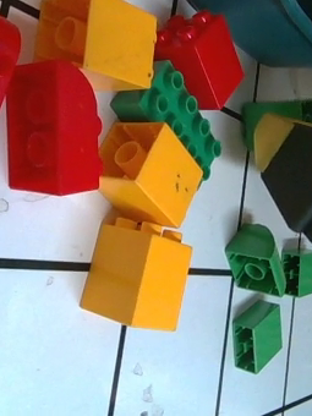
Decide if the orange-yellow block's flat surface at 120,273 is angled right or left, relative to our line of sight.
left
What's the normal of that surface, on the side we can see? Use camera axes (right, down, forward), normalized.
[-0.58, -0.22, -0.78]
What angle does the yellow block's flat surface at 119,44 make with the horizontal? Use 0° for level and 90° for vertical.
0 degrees
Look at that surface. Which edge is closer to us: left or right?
the left edge
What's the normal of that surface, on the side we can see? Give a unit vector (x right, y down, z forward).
[0.77, 0.11, -0.63]
